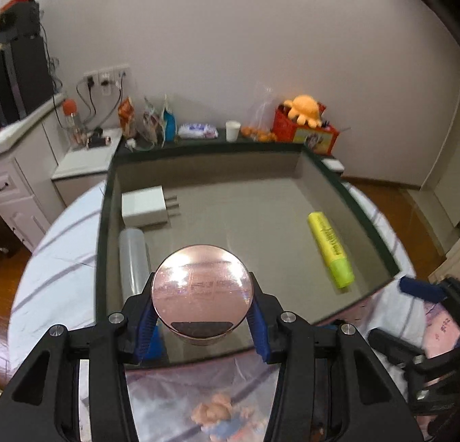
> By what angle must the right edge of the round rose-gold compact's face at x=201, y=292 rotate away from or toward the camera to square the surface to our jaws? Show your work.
Normal (right, down, forward): x=0.10, y=-0.54, z=-0.84
Line between the fingertips: x=0.99, y=0.01, z=0.16
Result: turn it away from the camera by 2 deg
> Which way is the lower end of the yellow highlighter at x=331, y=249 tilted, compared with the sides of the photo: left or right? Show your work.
Ends: lower x=346, y=288; upper x=313, y=211
Result: right
